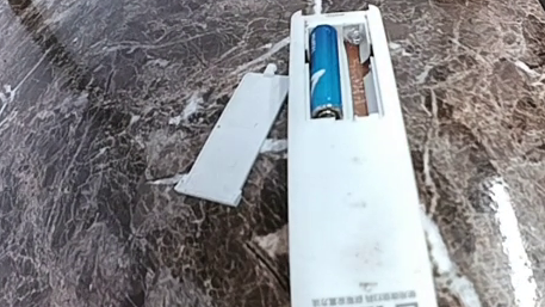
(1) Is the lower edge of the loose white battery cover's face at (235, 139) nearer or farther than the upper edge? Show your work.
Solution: Normal (right, down, forward): (-0.27, -0.58, -0.77)
Result: nearer
